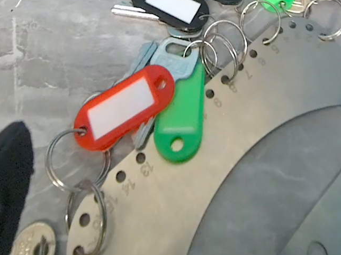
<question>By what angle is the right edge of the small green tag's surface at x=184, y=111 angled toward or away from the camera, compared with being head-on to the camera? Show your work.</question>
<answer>Normal (right, down, forward): [-0.08, -0.39, -0.92]
Result: 3° toward.</answer>
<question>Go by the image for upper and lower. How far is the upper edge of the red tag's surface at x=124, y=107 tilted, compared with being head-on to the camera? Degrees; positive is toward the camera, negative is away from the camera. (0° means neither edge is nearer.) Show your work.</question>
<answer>Normal (right, down, forward): [-0.19, -0.25, -0.95]
Result: -19</answer>
